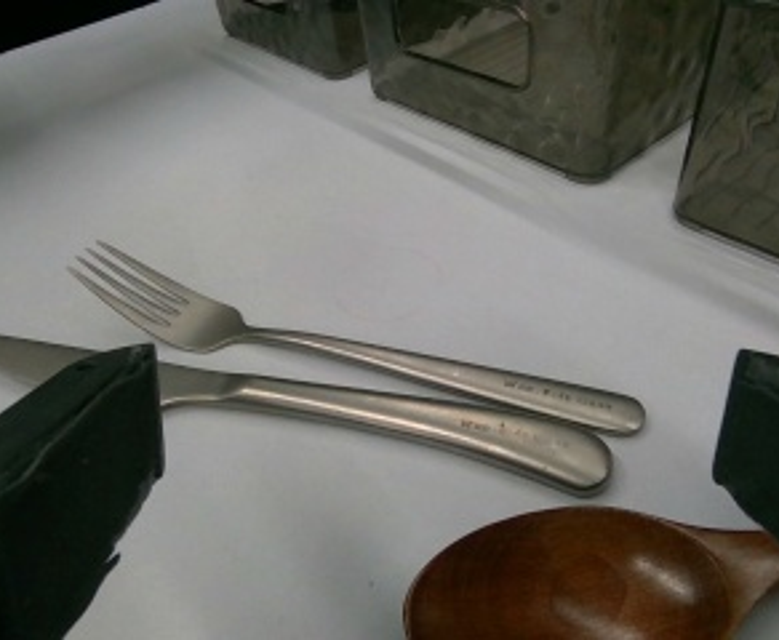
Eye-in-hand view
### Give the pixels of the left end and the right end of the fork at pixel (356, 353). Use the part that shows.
(62, 286) and (644, 417)

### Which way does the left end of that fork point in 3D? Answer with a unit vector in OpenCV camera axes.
[-0.91, -0.18, 0.37]

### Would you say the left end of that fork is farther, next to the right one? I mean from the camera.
yes

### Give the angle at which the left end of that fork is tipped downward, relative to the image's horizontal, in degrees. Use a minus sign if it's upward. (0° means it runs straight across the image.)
-13

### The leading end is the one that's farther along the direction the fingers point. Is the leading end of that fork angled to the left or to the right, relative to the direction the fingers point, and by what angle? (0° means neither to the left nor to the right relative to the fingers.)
left by 65 degrees

